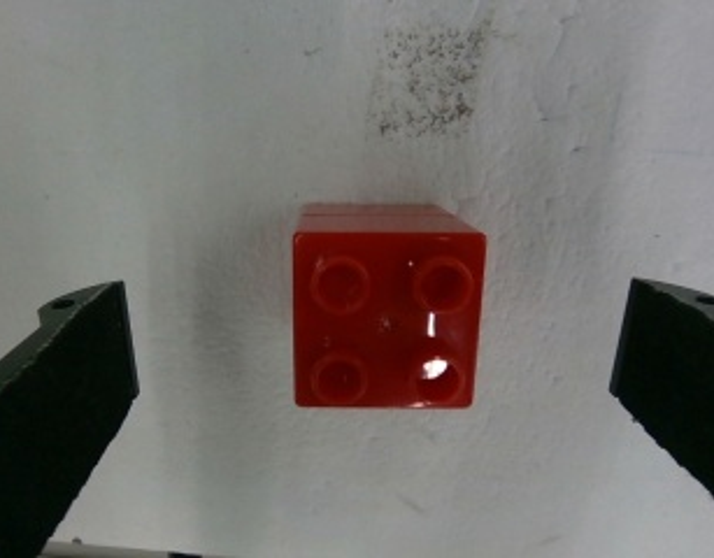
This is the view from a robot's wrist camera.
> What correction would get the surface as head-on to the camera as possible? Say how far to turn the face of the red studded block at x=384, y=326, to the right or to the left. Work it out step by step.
Normal (right, down, forward): [0.06, 0.27, -0.96]
Result: Turn it to the left by 7°
